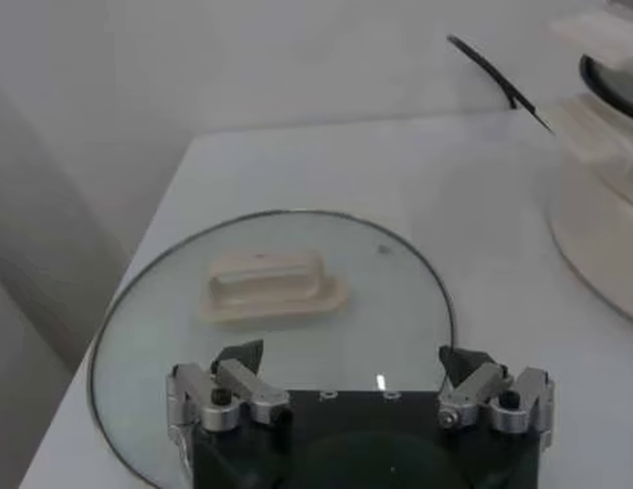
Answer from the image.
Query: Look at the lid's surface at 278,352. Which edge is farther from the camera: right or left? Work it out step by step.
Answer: Normal (right, down, forward): (-0.11, -0.74, -0.67)
Result: left
